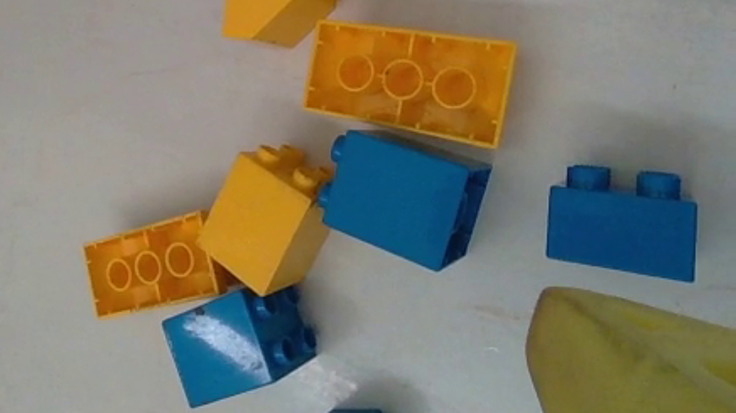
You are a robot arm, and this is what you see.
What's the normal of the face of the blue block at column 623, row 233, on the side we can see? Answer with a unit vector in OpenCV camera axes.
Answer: x=-0.35, y=0.08, z=-0.93
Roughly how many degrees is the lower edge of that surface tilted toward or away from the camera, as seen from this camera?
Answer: 6° away from the camera
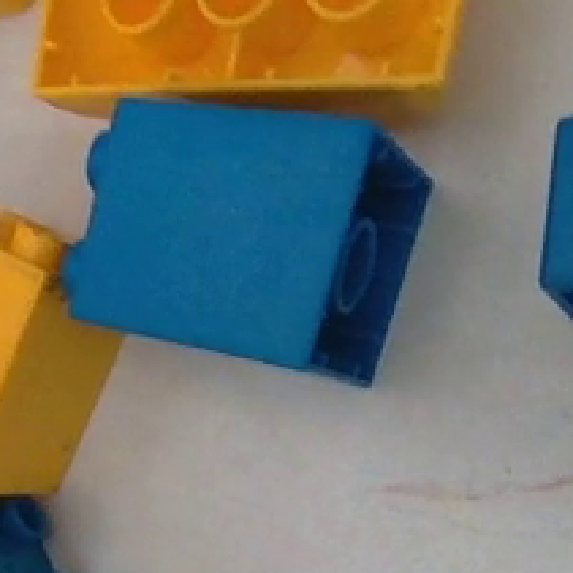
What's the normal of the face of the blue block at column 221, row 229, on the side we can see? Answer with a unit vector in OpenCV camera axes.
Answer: x=-0.35, y=-0.17, z=-0.92
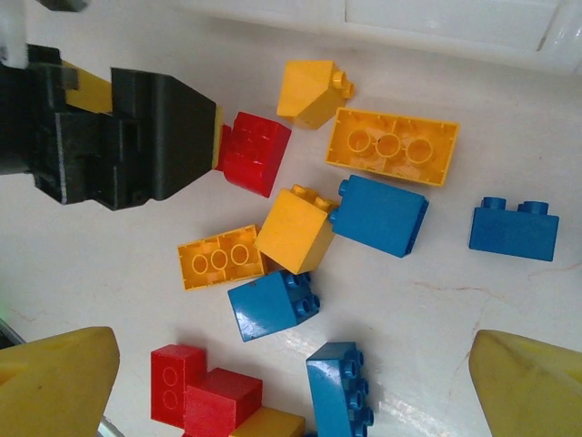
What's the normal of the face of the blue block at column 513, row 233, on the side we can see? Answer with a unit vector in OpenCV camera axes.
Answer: x=-0.42, y=-0.04, z=-0.91
